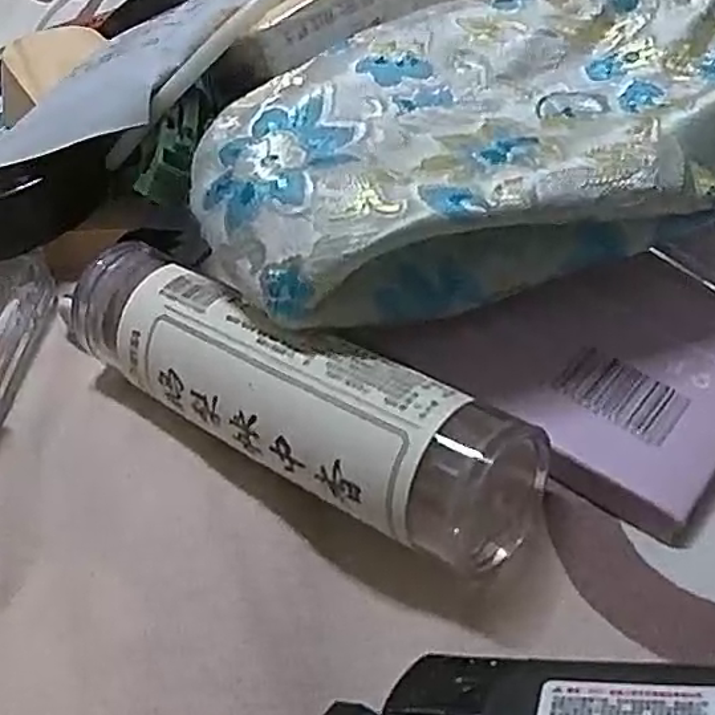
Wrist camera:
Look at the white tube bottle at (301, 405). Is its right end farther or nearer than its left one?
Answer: Nearer.
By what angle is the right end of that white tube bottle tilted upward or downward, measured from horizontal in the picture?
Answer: 30° down.
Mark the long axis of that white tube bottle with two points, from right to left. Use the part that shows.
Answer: (530, 531) and (81, 272)
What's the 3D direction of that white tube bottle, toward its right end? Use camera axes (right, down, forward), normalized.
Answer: [0.73, 0.37, -0.57]
